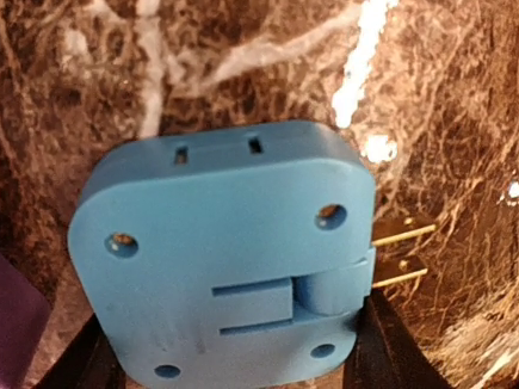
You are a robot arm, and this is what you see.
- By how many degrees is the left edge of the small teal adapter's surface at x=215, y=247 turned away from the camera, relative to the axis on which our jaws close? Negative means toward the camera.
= -3
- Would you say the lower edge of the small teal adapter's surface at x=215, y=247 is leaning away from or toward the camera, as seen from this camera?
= Away
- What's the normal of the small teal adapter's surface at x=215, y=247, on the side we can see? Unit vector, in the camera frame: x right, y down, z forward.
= (0.16, 0.53, -0.83)
